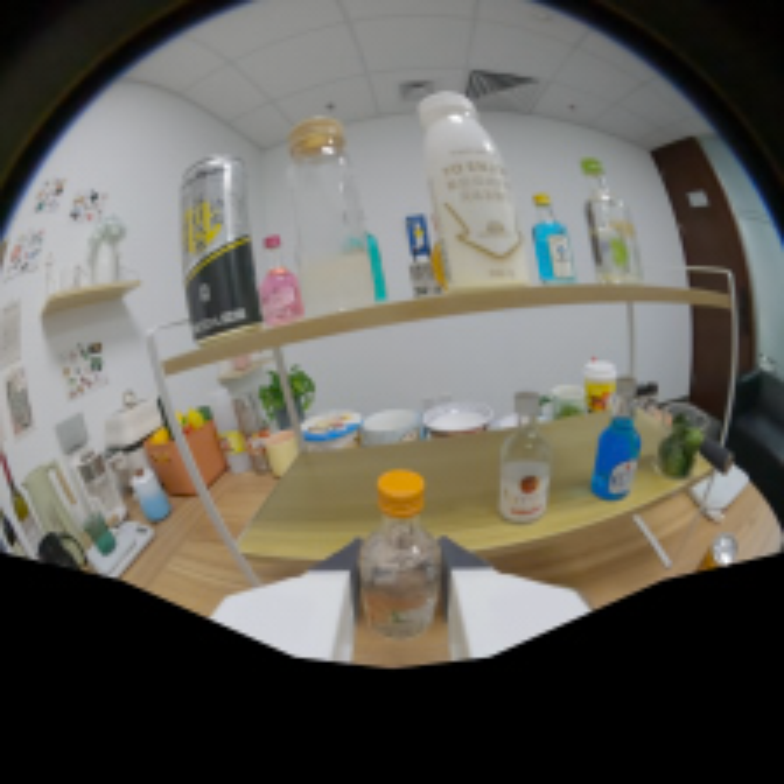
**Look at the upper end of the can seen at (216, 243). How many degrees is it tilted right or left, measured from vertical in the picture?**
left by 5 deg

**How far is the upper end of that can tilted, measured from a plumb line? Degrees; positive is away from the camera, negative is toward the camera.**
0

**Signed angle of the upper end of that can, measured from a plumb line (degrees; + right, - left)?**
0

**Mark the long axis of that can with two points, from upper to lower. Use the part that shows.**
(215, 155) and (229, 336)

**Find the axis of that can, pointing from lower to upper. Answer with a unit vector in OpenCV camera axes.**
x=-0.16, y=-0.95, z=-0.27

